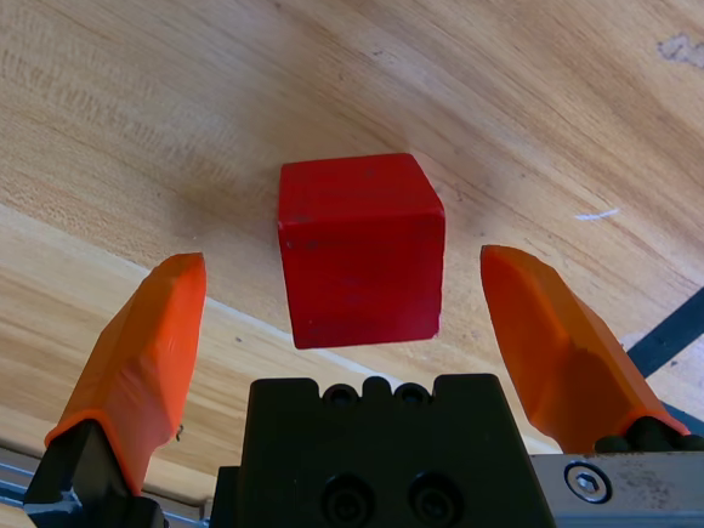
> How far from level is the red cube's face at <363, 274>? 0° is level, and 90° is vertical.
2 degrees
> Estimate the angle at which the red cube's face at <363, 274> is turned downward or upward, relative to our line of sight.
32 degrees down
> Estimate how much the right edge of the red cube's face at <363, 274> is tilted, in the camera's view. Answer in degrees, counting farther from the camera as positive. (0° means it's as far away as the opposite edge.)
8
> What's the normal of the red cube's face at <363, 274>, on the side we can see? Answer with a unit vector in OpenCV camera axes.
[0.10, 0.51, -0.85]
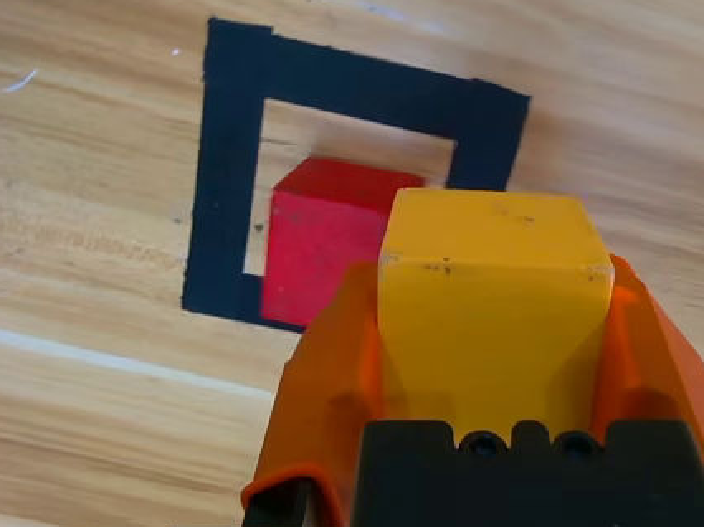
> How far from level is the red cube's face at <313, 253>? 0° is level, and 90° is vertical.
1 degree
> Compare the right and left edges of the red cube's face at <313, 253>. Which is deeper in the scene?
left
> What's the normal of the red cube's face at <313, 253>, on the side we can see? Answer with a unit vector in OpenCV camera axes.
[-0.20, 0.39, -0.90]
